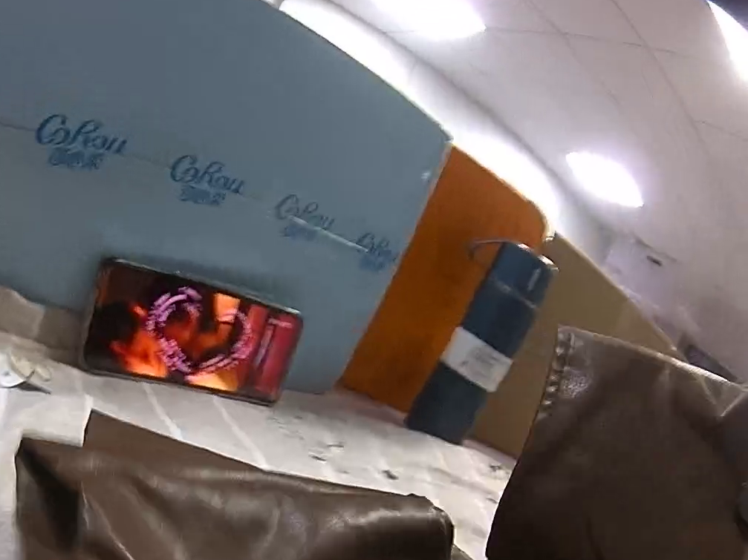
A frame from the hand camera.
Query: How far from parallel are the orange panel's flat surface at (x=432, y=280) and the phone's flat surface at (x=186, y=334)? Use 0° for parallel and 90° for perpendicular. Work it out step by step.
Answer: Normal (right, down, forward): x=0.31, y=0.25, z=-0.92
Other normal: x=0.71, y=0.08, z=-0.70
Result: 28°
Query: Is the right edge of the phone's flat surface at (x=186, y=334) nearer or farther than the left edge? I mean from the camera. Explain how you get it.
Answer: Normal (right, down, forward): x=0.71, y=0.08, z=-0.70
Result: farther
